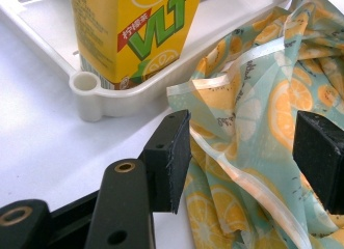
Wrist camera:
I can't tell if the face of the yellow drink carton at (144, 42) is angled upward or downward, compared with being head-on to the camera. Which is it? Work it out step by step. Normal (right, down, forward): x=0.67, y=0.71, z=-0.24
Result: Downward
